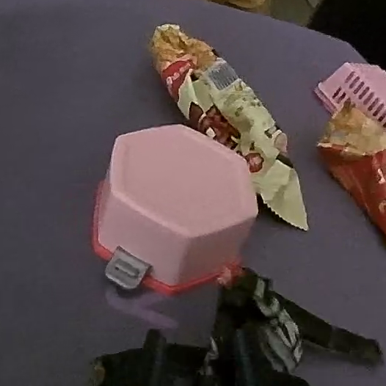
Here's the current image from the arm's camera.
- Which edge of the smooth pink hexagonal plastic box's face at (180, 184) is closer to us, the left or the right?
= The left edge
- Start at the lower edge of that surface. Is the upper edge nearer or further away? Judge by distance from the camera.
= Further away
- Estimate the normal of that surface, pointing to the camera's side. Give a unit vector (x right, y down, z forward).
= x=0.28, y=-0.67, z=-0.69
